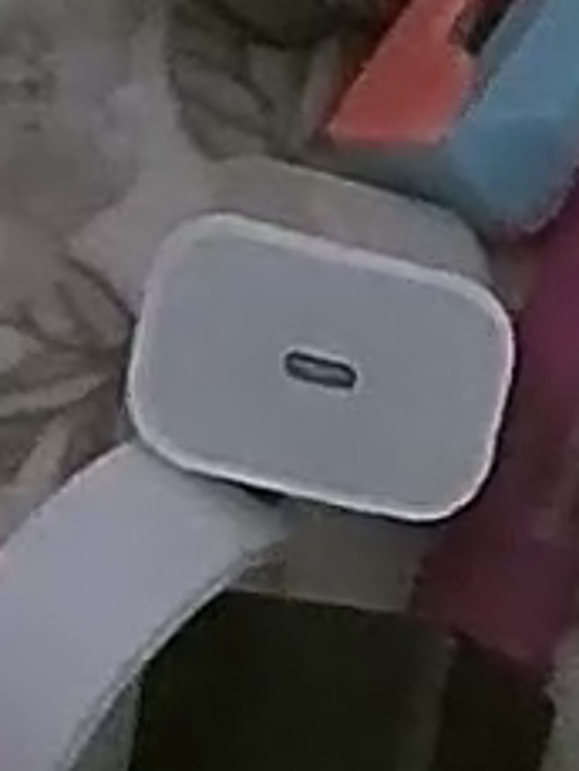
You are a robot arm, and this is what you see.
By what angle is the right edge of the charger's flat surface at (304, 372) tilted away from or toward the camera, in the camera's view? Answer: 6° toward the camera
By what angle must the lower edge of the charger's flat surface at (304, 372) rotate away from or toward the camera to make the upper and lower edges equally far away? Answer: Turn it 11° toward the camera
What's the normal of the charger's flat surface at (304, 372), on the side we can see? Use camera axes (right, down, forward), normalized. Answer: (-0.11, 0.20, -0.97)
